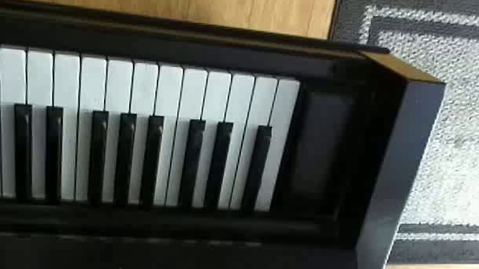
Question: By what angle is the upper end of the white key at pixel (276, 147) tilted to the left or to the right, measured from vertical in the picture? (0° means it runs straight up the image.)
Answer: to the right by 11°

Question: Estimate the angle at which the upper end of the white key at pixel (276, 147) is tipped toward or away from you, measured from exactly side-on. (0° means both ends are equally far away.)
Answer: toward me by 17°

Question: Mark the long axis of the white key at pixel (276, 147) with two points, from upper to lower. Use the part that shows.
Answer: (289, 79) and (263, 211)

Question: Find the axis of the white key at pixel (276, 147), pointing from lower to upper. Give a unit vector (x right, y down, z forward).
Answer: x=0.15, y=-0.95, z=-0.28

